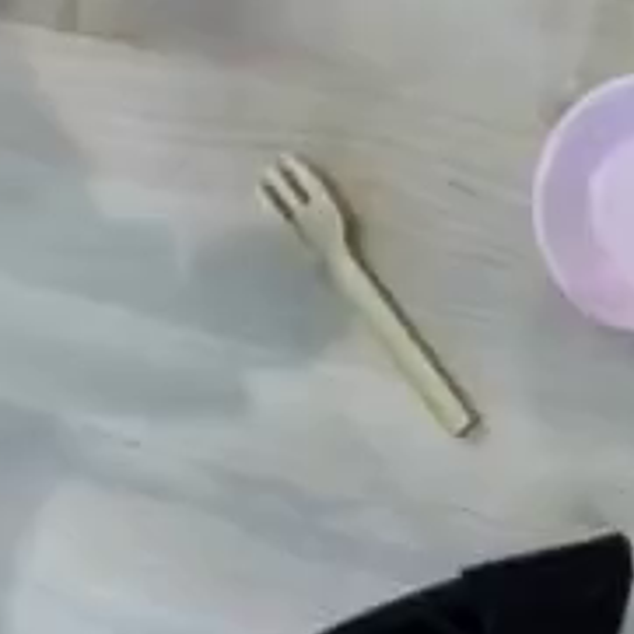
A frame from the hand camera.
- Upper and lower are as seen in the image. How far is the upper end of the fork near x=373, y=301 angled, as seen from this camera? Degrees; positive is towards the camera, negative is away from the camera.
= -23
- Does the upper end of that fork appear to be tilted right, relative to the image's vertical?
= Nope.
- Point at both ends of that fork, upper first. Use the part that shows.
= x=274, y=159 and x=465, y=433
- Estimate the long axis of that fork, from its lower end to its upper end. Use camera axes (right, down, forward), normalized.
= (-0.49, -0.78, 0.39)
